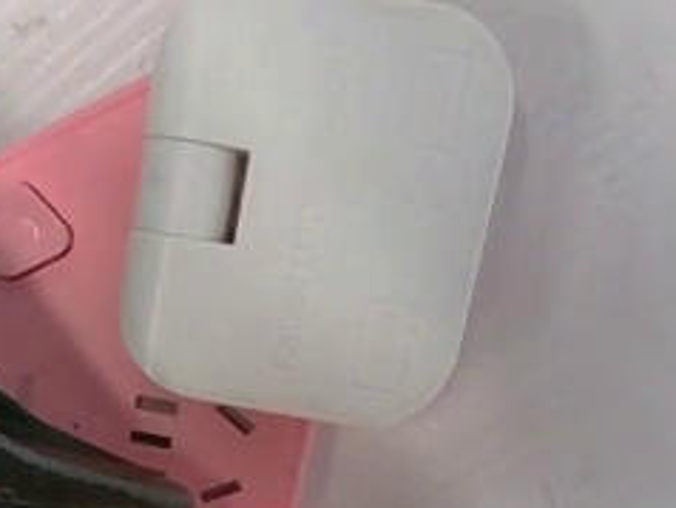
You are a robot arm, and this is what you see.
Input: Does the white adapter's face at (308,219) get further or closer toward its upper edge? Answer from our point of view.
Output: Further.
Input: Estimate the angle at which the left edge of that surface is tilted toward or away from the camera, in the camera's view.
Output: Away by 2 deg.
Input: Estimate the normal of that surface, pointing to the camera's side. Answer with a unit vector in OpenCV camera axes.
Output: (-0.02, -0.13, -0.99)
